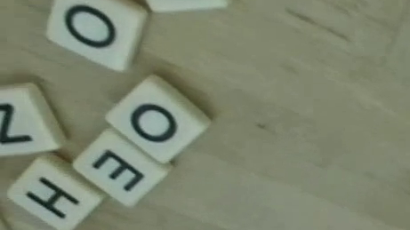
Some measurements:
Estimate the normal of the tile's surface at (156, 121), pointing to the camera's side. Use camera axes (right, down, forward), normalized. [-0.43, 0.47, -0.77]
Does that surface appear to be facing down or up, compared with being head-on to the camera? down
